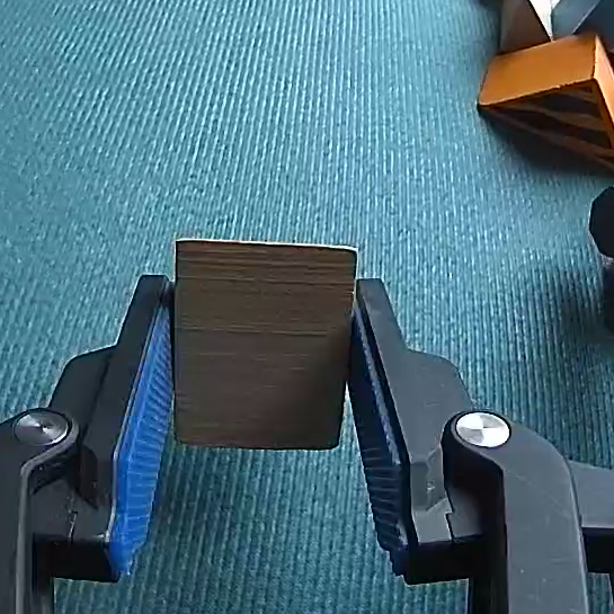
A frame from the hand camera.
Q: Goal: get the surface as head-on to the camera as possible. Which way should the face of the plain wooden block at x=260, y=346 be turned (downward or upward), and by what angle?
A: Turn it upward by 24 degrees.
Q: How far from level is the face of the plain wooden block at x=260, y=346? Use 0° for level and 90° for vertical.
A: 50 degrees.
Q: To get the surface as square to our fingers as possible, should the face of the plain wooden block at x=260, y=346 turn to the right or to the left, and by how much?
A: Turn it to the right by 3 degrees.
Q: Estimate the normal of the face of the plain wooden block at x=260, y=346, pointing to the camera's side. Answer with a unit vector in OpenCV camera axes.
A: x=0.03, y=0.35, z=-0.94
